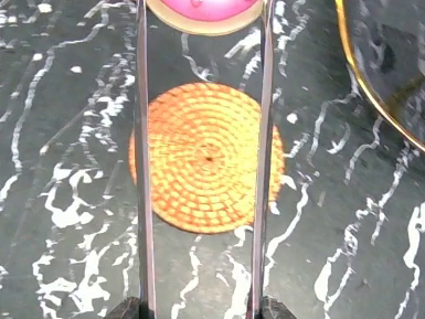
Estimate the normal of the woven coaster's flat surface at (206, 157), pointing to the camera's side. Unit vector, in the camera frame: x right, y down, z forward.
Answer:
x=0.14, y=-0.29, z=-0.95
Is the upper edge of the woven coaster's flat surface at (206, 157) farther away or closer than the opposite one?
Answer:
farther away
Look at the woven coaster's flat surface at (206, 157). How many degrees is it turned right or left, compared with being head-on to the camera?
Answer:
8° right
